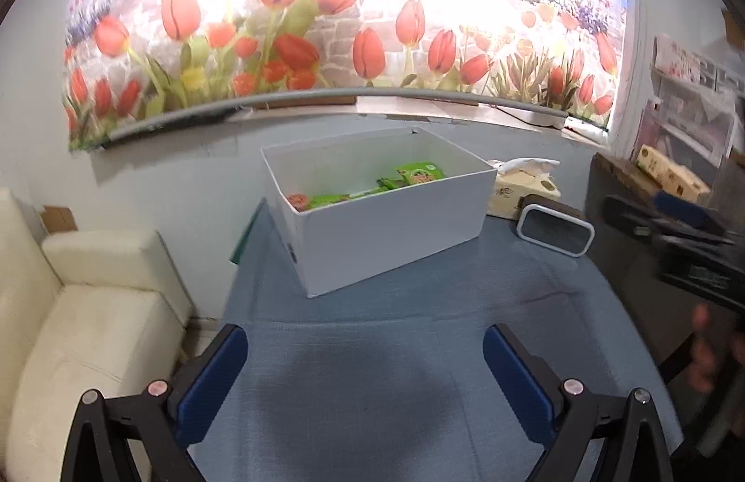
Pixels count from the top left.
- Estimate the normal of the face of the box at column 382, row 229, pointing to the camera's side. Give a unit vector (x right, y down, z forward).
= x=0.48, y=0.57, z=-0.66
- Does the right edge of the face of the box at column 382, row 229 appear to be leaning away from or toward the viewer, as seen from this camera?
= away from the viewer
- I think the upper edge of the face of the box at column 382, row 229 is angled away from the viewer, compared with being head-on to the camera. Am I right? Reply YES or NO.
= NO
